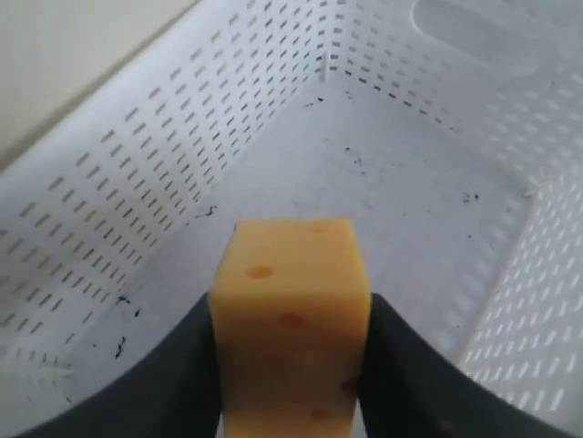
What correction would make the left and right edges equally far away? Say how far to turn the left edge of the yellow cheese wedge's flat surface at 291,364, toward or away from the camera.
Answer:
Turn it away from the camera by 3°
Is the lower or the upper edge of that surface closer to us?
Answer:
Upper
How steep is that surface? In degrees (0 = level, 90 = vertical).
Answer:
50°
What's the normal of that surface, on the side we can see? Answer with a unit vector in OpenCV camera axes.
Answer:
x=0.03, y=0.46, z=-0.89
